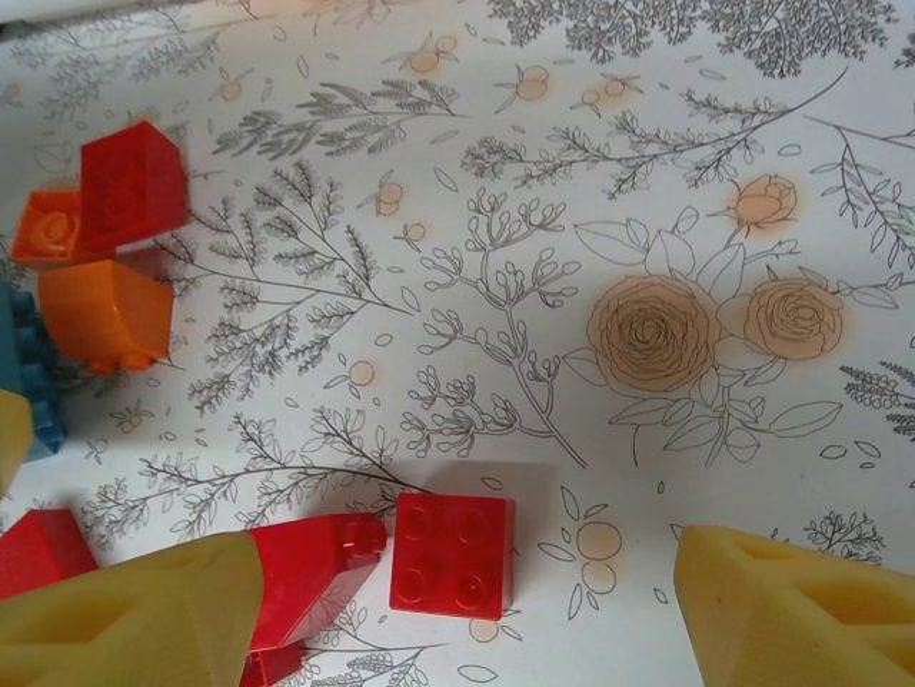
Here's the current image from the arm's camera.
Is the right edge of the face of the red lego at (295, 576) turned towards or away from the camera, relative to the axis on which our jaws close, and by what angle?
Towards the camera by 10°

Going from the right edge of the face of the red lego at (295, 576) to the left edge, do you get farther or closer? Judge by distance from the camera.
Farther

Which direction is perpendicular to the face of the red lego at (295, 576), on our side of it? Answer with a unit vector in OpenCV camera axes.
x=-0.19, y=-0.25, z=-0.95

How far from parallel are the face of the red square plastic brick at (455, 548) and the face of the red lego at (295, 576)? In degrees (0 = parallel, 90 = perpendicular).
1°

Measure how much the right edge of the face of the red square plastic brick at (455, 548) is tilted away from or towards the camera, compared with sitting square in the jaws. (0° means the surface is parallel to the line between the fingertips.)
Towards the camera by 10°

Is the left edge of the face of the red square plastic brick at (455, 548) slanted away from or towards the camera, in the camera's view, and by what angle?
Away from the camera by 11°

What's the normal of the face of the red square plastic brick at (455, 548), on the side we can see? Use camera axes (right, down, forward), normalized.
x=-0.18, y=-0.27, z=-0.94

